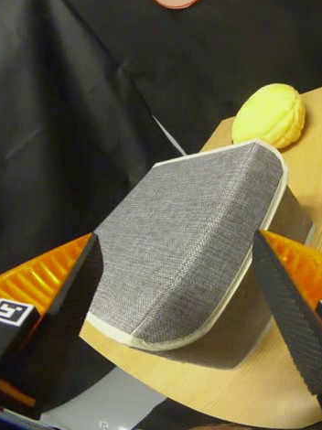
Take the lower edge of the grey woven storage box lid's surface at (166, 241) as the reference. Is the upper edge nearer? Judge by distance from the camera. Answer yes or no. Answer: no
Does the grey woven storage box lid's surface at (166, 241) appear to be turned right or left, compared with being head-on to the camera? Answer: left
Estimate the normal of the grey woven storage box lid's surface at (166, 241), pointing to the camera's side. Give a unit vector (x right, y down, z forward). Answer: x=-0.64, y=-0.59, z=-0.49
